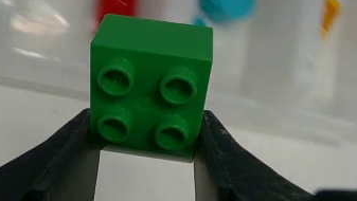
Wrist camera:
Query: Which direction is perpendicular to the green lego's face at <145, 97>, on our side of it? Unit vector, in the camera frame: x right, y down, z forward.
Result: [-0.02, 0.61, -0.80]
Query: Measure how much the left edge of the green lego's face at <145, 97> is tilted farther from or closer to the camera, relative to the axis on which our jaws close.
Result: 3 deg farther from the camera.
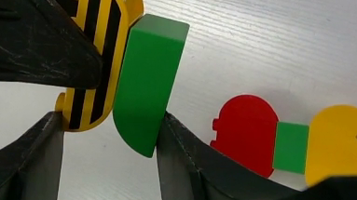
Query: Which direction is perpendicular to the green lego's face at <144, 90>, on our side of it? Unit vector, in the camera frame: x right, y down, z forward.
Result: [0.00, 0.38, -0.92]
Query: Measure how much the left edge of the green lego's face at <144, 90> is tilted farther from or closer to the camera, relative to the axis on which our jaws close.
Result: 9 deg farther from the camera.
